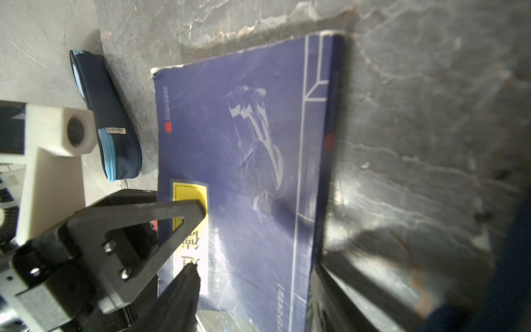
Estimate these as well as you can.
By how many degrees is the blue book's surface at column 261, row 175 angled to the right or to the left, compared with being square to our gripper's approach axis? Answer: 40° to the left
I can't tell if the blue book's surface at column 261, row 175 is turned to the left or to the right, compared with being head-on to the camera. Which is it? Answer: to the left
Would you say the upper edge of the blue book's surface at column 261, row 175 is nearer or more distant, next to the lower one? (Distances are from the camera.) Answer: nearer
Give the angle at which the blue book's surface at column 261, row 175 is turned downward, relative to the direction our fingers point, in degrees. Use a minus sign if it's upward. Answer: -8
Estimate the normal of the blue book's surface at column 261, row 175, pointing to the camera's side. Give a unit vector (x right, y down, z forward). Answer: (-0.59, 0.24, -0.77)
